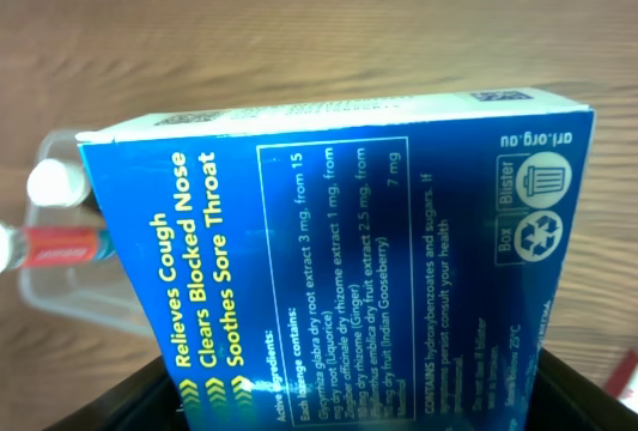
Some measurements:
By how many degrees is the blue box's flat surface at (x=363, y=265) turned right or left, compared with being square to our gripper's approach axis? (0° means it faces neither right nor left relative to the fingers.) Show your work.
Normal (right, down, forward): x=-0.10, y=0.29, z=-0.95
Fingers: x=0.09, y=-0.42, z=0.90
Result: 0 degrees
